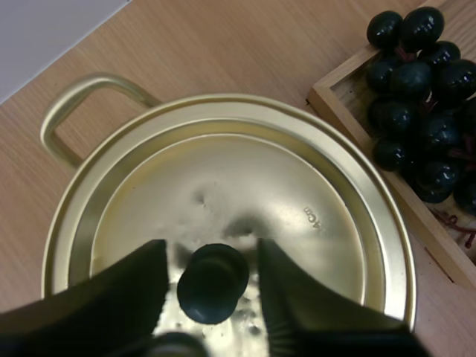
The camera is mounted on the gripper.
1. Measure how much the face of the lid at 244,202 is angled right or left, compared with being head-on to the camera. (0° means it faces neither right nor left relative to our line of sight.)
left by 6 degrees
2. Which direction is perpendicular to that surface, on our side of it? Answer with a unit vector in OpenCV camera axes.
[-0.12, -0.04, -0.99]
